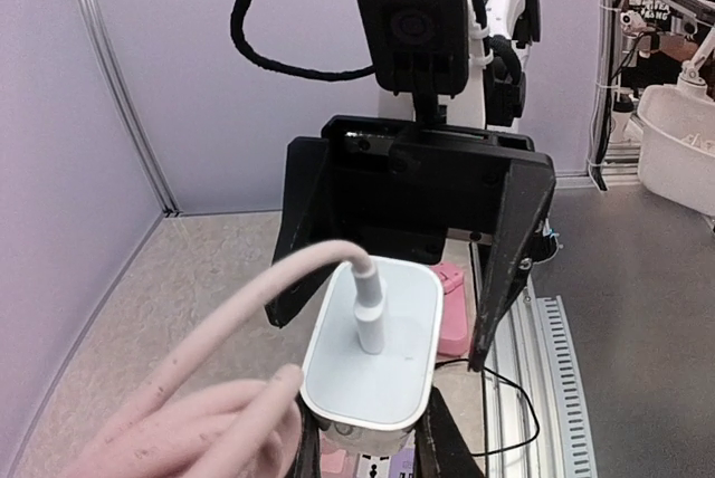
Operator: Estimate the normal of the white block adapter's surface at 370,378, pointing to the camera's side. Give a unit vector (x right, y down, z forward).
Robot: x=-0.08, y=-0.63, z=-0.77
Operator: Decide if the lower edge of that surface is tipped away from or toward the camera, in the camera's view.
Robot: toward
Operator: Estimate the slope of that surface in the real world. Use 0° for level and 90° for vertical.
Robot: 11°
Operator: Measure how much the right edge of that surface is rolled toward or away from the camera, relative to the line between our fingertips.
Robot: 3° toward
